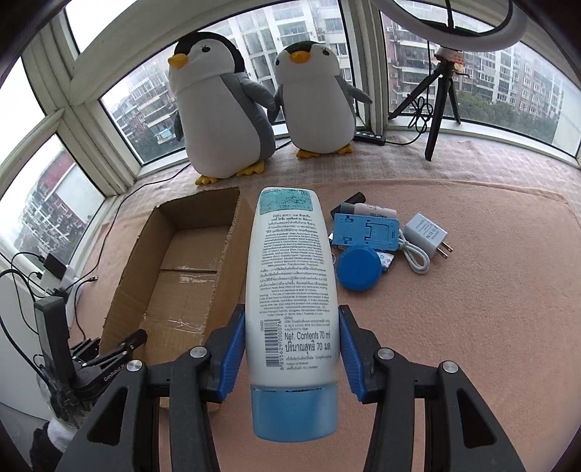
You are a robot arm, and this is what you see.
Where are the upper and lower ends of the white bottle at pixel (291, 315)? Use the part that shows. (287, 187) and (295, 441)
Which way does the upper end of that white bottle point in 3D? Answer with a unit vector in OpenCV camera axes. (-0.03, -0.88, 0.48)
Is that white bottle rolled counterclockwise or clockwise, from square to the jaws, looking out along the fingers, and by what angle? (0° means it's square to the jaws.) 2° counterclockwise
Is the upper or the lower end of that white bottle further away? upper
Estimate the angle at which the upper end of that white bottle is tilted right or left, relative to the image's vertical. 2° left
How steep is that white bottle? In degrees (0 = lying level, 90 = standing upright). 9°
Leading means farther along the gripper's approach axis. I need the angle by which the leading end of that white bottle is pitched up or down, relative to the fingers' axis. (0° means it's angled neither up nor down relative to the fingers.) 51° up
